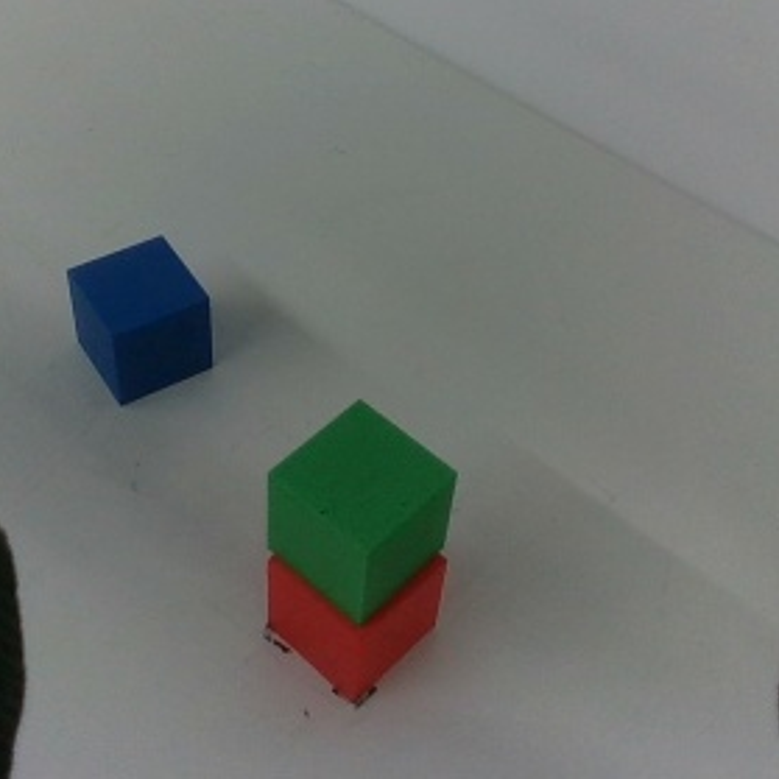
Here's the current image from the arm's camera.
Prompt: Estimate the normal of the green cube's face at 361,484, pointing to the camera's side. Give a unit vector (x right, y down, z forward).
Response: x=0.09, y=-0.64, z=-0.77

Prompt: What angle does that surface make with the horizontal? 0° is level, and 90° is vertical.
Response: 2°.

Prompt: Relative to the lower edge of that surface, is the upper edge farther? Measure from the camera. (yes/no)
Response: Yes.

